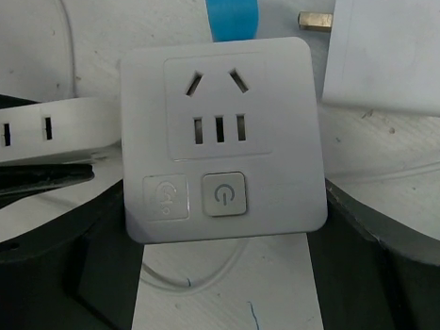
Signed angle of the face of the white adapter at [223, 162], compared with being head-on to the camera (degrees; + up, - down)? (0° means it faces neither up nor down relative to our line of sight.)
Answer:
1
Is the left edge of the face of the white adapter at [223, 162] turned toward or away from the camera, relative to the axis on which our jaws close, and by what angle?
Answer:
0°
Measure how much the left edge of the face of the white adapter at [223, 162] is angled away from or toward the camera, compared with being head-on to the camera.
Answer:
1° away
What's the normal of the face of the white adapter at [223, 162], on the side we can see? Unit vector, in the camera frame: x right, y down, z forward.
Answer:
[-0.03, -0.01, -1.00]
